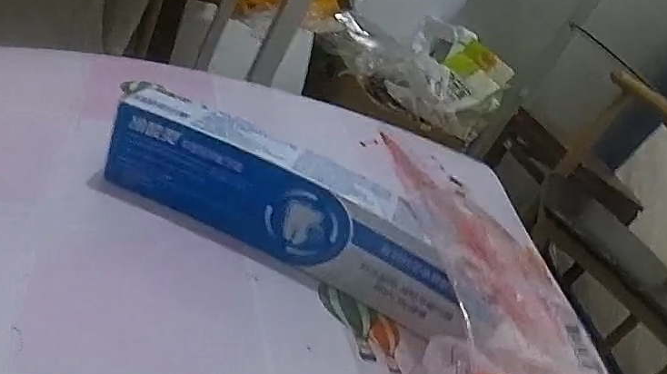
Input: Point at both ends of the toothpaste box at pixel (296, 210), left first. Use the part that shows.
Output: (110, 118) and (471, 321)
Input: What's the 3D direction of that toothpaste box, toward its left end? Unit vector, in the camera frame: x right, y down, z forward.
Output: (-0.86, -0.52, 0.02)
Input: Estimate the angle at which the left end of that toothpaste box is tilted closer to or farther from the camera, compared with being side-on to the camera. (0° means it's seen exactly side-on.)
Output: 3° farther
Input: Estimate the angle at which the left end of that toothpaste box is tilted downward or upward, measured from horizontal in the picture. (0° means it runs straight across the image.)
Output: 29° up
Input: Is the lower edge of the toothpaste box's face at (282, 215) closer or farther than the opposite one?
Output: farther
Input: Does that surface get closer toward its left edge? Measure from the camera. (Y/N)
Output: N
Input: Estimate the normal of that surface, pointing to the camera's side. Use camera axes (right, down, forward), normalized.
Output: (-0.19, 0.30, -0.93)
